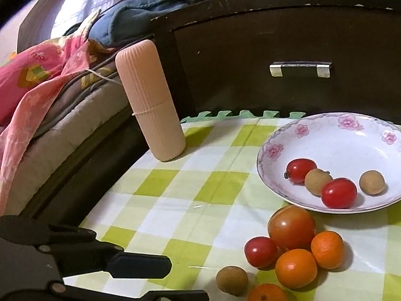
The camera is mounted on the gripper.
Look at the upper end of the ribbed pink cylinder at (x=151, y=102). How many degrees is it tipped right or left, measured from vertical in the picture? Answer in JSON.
{"direction": "left", "degrees": 18}

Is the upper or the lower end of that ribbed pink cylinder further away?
Lower

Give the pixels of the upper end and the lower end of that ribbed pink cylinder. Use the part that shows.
(x=134, y=43) and (x=172, y=160)

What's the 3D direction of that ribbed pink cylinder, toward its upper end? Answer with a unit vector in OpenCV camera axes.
(-0.27, -0.83, -0.48)

